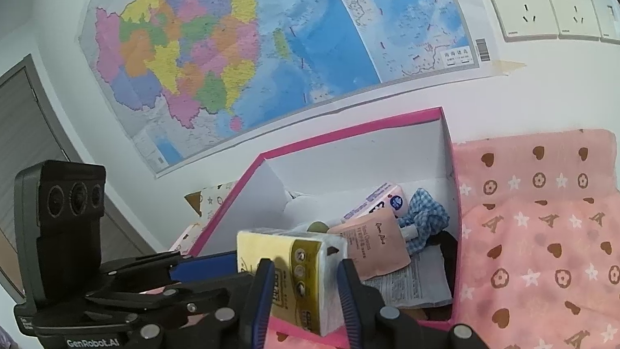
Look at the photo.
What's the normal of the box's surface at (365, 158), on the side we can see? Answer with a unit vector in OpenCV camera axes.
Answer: x=-0.34, y=0.64, z=-0.69
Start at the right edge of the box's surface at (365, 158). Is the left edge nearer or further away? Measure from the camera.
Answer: Further away
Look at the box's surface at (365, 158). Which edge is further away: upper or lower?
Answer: Lower
